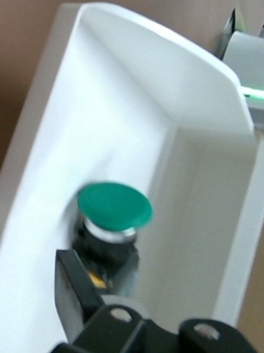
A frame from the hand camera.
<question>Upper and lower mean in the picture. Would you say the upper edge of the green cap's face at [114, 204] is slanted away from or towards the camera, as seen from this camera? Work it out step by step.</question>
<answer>Normal (right, down, forward): x=0.23, y=-0.64, z=-0.73
Result: away</answer>
